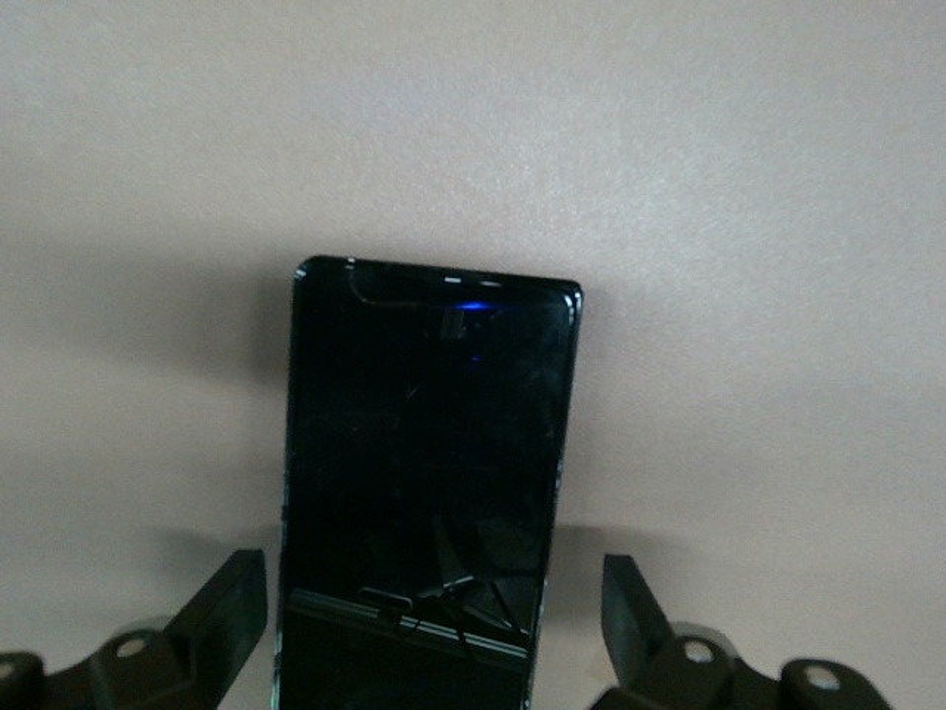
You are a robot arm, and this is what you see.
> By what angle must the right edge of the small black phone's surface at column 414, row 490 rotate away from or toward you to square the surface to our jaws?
Turn it away from me by 3 degrees
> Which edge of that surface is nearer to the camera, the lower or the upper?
Upper
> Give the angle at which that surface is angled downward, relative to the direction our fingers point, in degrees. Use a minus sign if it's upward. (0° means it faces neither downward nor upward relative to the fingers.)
3
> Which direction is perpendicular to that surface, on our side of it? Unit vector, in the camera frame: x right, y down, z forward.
(-0.05, 0.17, -0.98)
